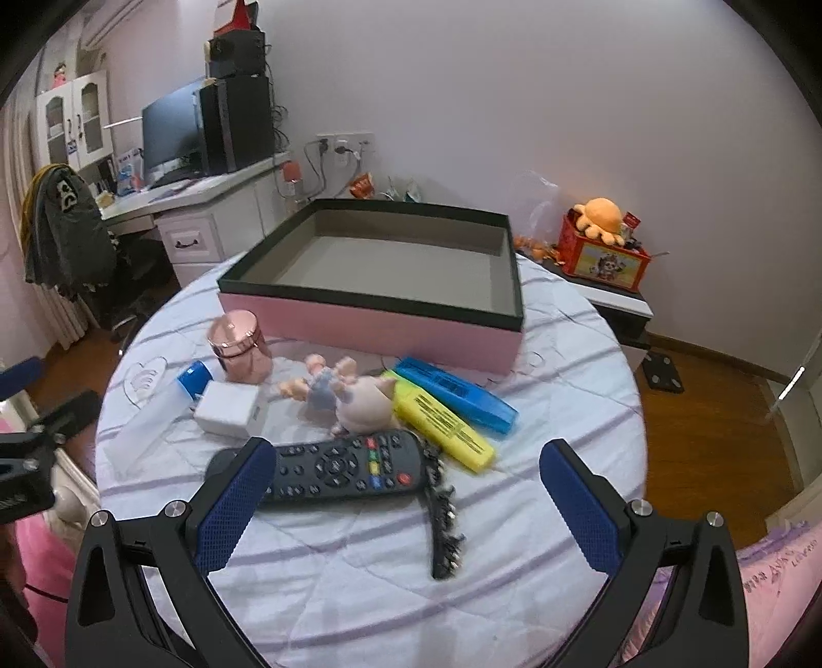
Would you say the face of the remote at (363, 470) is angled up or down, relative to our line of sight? up
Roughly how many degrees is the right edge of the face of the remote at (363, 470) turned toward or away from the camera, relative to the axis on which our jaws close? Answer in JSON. {"direction": "toward", "degrees": 3}
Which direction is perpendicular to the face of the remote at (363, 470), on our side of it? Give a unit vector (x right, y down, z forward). x=-0.03, y=-0.73, z=-0.68
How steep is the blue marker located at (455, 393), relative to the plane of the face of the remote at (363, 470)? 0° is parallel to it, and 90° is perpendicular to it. 0 degrees
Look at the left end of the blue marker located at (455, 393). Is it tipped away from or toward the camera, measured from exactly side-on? away
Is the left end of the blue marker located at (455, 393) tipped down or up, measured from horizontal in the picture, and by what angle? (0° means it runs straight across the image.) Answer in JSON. {"direction": "up", "degrees": 29}
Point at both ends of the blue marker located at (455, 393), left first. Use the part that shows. (398, 361) and (512, 425)
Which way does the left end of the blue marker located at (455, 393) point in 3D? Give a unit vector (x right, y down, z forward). x=-0.79, y=-0.40, z=0.46
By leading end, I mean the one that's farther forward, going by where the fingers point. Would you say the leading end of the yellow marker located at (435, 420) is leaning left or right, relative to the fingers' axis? left
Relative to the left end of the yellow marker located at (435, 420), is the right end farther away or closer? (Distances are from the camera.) closer
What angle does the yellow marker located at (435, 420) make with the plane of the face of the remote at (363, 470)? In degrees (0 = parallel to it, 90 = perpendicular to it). 2 degrees
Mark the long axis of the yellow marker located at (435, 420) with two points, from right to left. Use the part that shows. (488, 465) and (382, 374)
